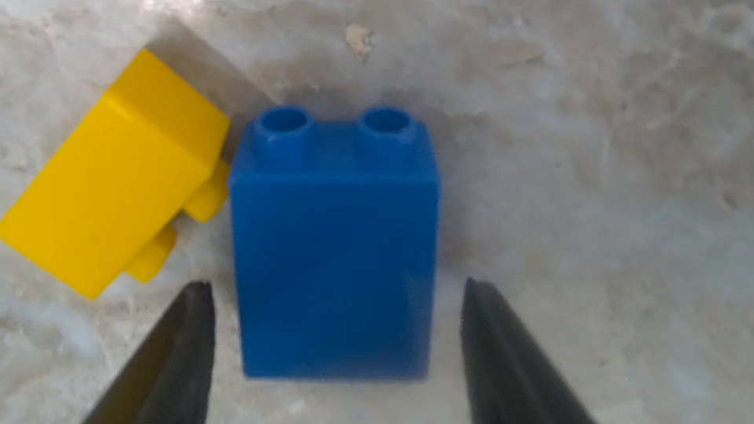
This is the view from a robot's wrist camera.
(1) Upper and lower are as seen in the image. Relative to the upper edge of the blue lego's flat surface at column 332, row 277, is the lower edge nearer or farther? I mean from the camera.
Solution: farther
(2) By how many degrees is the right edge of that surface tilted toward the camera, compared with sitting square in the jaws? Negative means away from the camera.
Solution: 2
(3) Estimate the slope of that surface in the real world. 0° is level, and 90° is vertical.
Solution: 0°
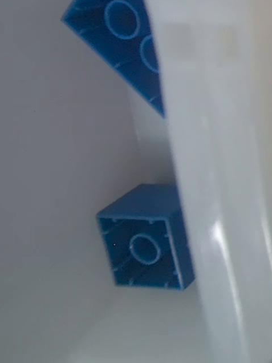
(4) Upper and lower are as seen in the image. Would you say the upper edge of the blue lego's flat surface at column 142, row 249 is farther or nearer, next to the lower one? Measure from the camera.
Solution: nearer
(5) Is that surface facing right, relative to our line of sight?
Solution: no
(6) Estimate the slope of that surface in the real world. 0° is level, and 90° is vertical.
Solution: 4°
